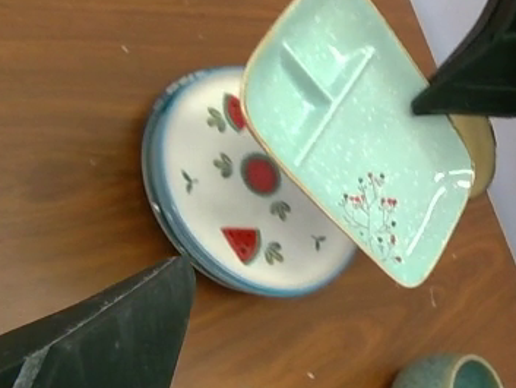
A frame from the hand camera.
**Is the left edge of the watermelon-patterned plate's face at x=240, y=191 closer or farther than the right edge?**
closer

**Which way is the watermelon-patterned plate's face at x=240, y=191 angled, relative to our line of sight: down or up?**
up

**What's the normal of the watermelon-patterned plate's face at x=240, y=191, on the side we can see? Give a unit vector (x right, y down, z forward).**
x=0.56, y=-0.34, z=-0.75

